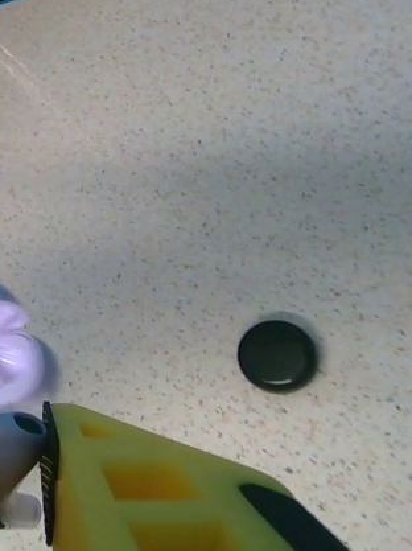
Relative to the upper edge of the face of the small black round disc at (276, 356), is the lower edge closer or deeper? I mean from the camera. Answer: closer
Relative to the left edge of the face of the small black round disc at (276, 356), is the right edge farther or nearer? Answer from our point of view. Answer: nearer
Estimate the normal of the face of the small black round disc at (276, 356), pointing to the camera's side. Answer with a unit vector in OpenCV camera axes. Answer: (-0.36, -0.35, -0.87)
